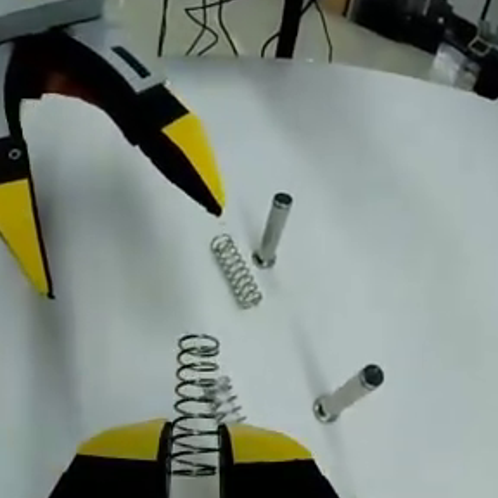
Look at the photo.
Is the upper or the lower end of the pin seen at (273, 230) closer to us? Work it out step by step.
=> Ends: upper (284, 192); lower (261, 267)
Axis, lower to upper (right, down, forward): [0.16, -0.62, -0.76]
Result: upper
